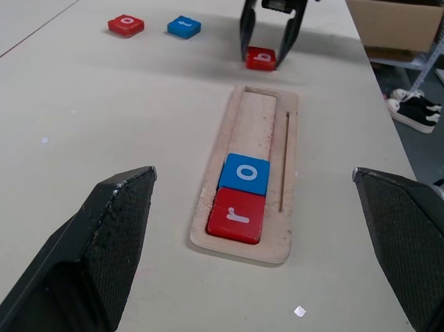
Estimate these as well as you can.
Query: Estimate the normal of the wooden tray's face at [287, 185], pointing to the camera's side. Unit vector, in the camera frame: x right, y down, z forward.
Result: x=0.09, y=-0.66, z=-0.75
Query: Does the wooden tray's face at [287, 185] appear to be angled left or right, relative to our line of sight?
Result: right
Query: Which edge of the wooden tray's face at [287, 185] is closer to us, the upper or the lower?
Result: the lower edge
